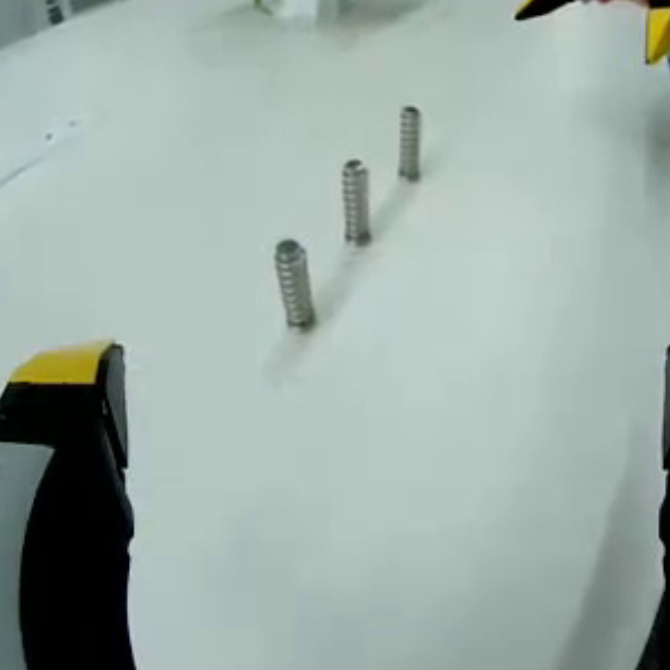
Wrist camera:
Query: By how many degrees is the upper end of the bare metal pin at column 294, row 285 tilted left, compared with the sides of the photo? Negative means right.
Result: 10
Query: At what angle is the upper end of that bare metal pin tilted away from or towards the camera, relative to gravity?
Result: 0 degrees
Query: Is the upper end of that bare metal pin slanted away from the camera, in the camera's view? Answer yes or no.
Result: No
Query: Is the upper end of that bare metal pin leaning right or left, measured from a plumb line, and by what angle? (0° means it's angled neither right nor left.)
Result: 0 degrees
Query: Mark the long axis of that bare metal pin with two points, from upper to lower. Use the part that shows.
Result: column 287, row 239 and column 303, row 330
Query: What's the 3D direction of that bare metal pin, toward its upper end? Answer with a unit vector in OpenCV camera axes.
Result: x=-0.06, y=-0.60, z=-0.80
